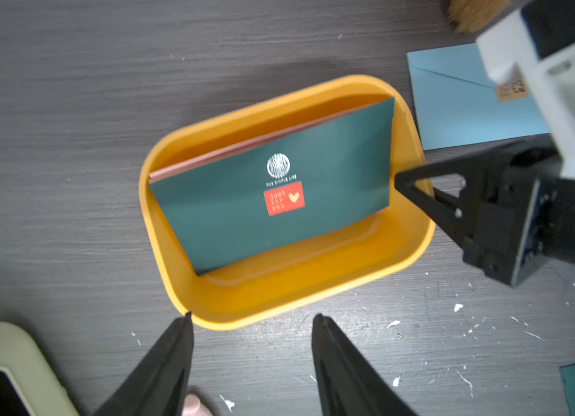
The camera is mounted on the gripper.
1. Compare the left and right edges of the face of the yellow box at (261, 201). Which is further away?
Right
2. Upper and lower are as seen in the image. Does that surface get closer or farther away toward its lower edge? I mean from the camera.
Farther away
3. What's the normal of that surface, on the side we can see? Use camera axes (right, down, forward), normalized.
[0.29, 0.49, -0.82]
